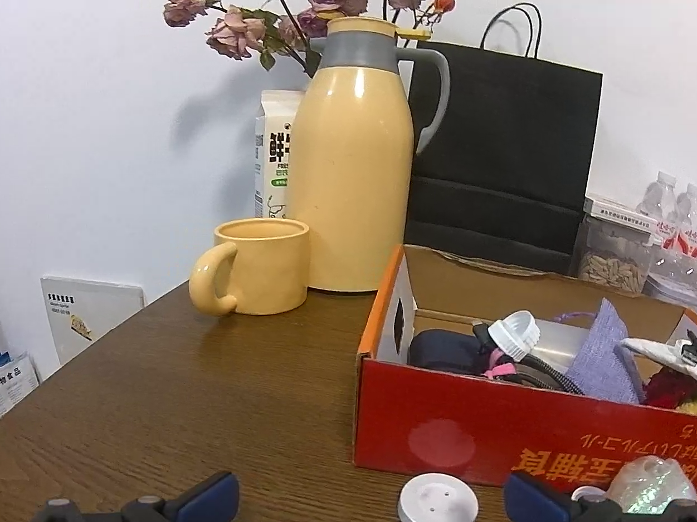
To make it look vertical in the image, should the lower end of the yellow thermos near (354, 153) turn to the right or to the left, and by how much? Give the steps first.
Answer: Ends: lower (355, 293); upper (355, 16)
Result: 0 degrees
